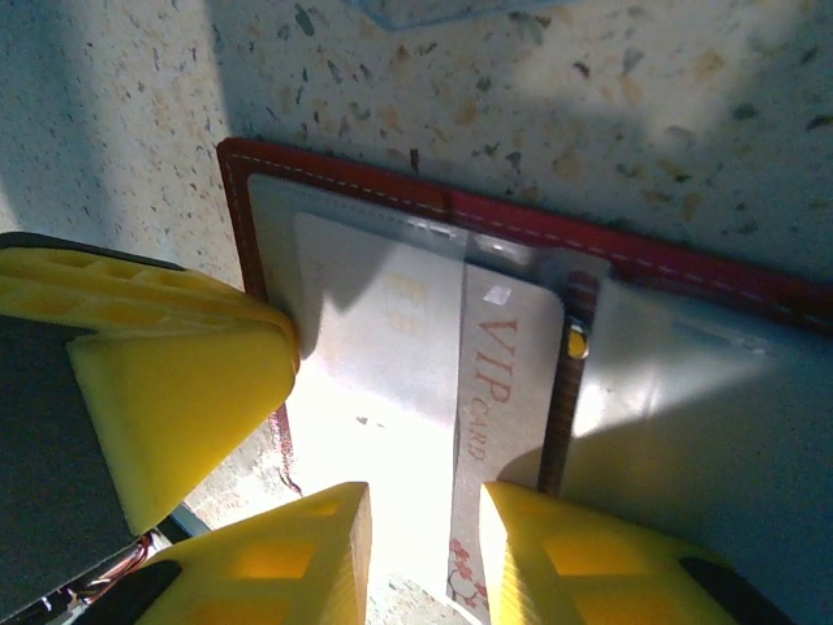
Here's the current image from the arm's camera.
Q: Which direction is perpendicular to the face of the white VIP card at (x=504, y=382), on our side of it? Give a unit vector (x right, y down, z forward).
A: [-0.62, 0.42, -0.66]
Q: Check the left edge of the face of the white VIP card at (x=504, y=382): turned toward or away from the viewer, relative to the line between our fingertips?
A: away
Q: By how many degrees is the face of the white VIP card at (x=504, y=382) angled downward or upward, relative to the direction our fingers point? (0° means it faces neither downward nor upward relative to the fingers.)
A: 6° down
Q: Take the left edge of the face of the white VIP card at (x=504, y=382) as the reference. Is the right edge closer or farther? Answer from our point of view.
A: closer
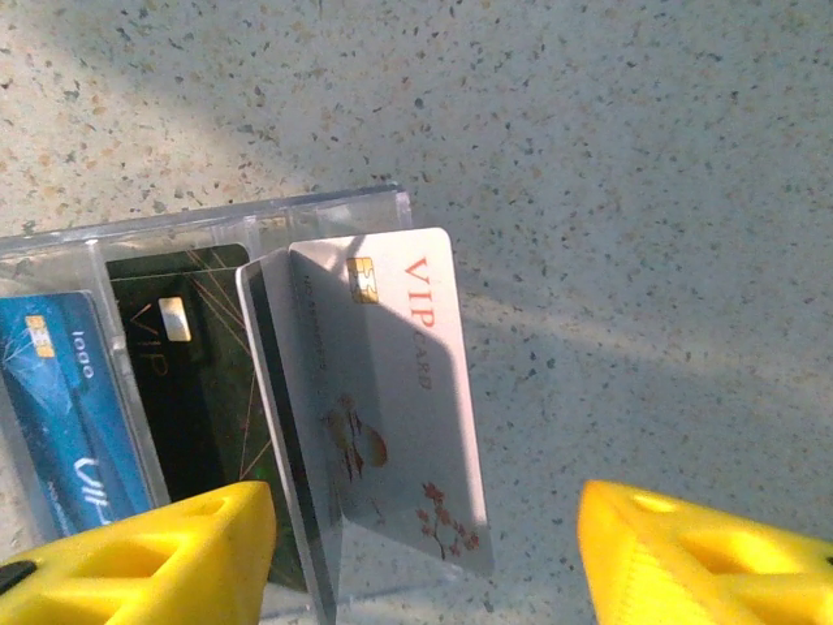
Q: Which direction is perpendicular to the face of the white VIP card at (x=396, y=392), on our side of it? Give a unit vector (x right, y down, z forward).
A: [-0.55, 0.27, -0.79]
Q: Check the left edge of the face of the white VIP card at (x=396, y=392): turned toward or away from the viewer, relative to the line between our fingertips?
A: away
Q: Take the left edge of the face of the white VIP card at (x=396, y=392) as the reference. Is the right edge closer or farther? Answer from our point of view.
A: closer
